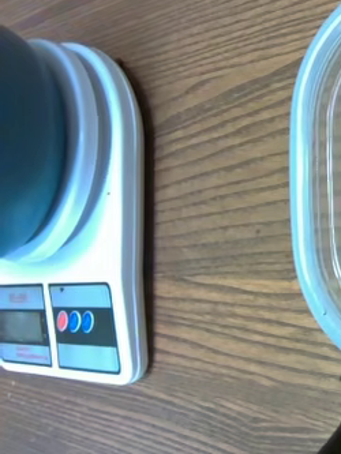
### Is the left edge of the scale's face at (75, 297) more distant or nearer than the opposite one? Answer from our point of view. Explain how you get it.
Normal (right, down, forward): x=-0.82, y=0.07, z=-0.57
Result: more distant

